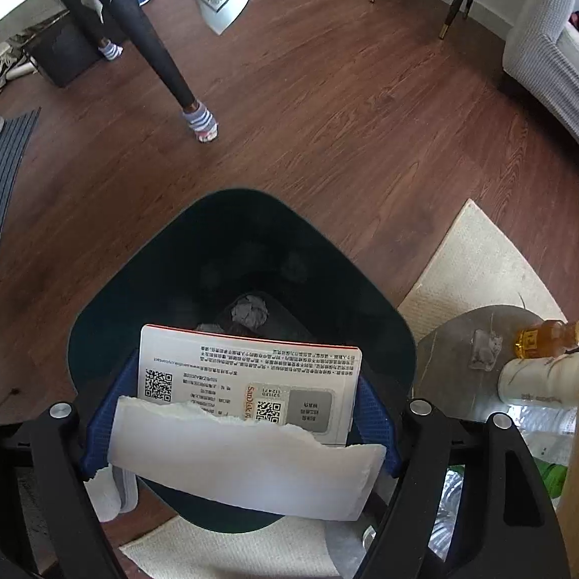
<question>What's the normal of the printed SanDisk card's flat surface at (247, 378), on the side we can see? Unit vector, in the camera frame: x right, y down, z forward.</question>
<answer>(0.00, -0.11, -0.99)</answer>
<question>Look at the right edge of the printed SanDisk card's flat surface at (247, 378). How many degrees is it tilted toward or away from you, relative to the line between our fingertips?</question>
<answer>9° toward me</answer>
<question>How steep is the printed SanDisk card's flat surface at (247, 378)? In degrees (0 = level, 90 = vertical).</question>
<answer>6°</answer>
